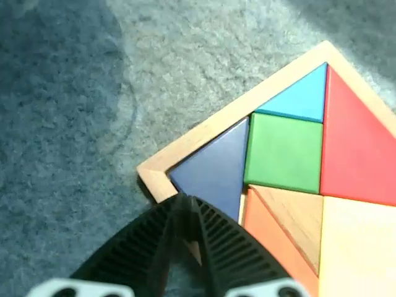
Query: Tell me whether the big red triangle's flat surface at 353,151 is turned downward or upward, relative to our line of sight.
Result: Upward
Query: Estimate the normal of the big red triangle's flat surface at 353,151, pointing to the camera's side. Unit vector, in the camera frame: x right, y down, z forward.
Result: [0.04, -0.25, -0.97]
